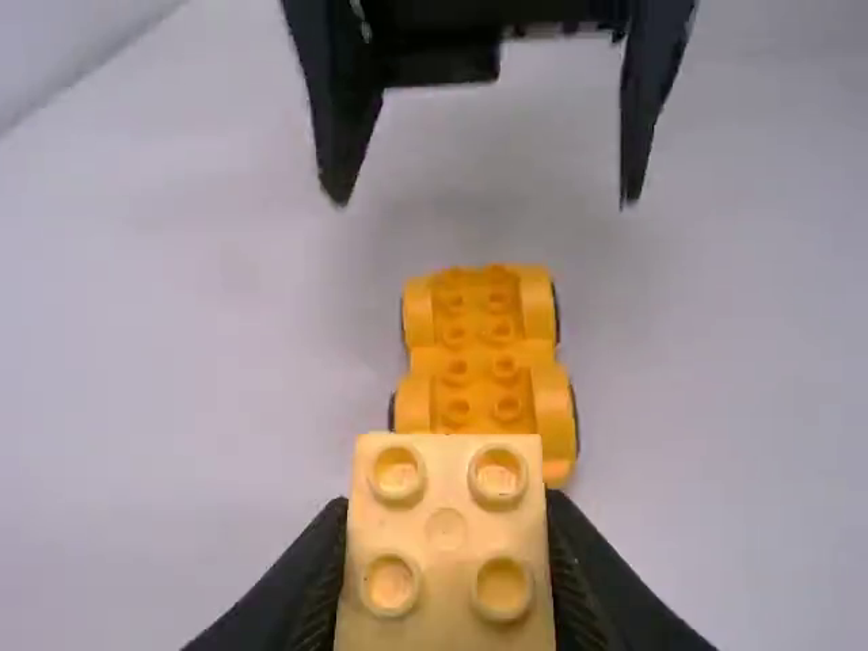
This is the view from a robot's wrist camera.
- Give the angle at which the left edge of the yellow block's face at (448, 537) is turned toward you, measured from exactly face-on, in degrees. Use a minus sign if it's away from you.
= -2
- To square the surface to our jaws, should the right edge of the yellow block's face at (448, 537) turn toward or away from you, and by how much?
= Turn it away from me by 2°.
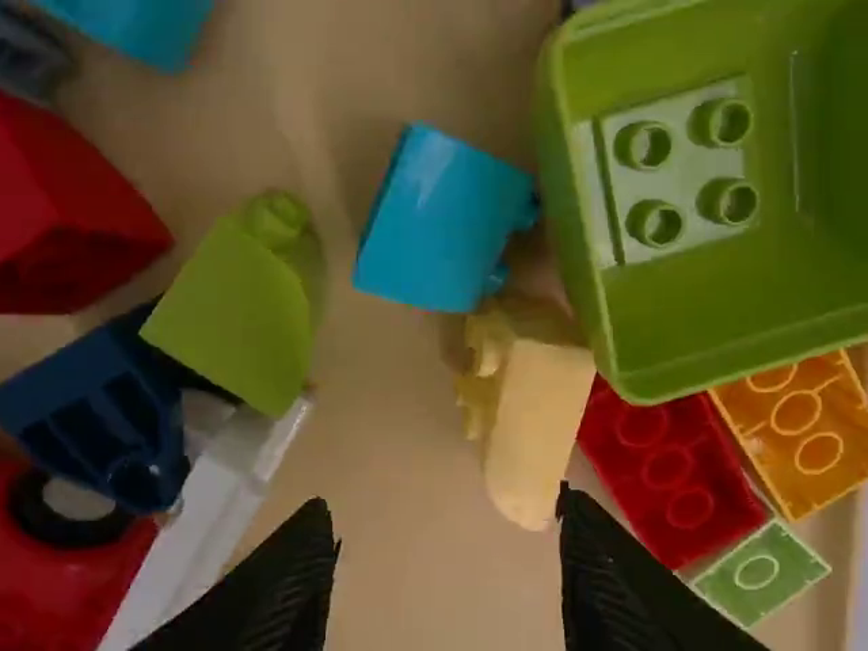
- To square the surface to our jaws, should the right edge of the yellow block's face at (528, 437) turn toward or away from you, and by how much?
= Turn it toward me by 3°.
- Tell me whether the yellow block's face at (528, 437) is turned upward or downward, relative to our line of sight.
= Downward.
